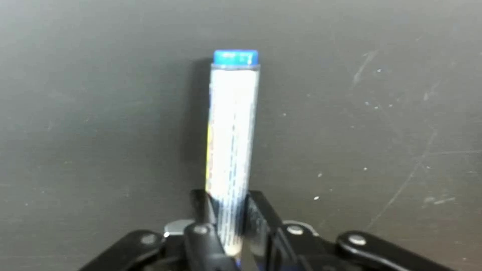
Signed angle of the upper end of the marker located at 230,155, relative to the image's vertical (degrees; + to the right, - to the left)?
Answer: 1
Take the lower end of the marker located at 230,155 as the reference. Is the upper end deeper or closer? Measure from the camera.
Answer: Closer
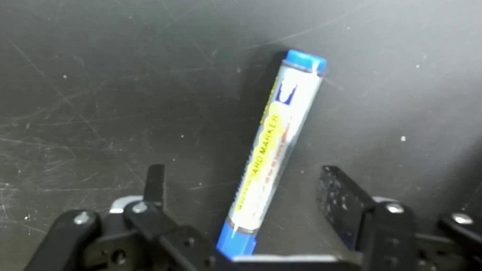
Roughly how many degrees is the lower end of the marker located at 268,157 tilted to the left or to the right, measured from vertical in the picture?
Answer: Left by 21 degrees
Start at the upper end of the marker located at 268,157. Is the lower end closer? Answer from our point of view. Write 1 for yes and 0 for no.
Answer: 0
